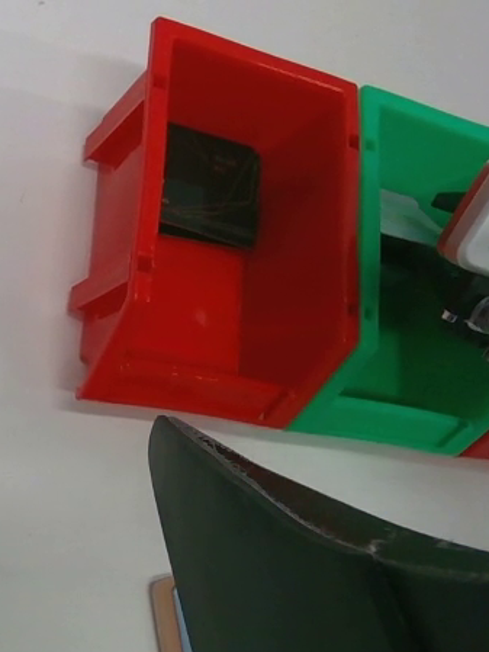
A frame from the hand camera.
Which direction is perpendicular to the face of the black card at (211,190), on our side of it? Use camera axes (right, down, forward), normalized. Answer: (0.59, -0.11, -0.80)
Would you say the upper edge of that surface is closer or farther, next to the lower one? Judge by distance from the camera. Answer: Farther.
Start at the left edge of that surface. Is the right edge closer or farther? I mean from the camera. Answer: Farther.
